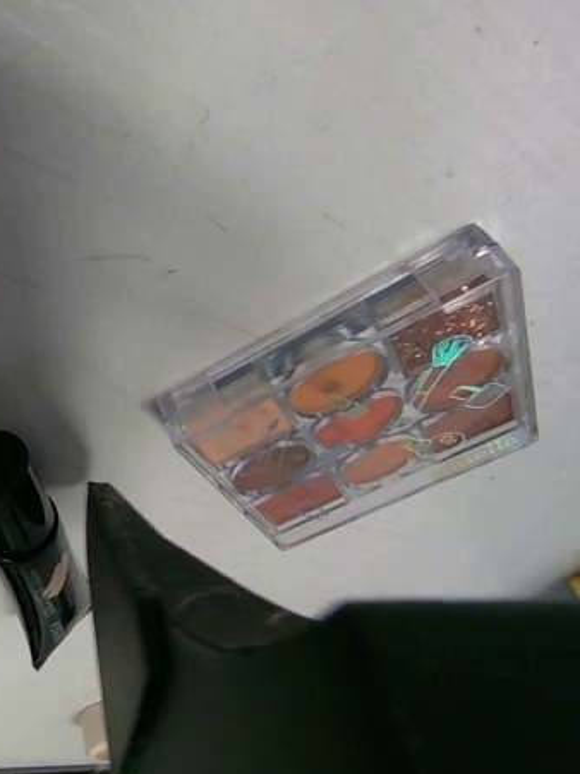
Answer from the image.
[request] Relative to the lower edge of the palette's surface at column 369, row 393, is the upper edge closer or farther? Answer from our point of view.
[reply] Closer.
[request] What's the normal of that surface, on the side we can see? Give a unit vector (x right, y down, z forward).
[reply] [0.40, 0.70, -0.59]
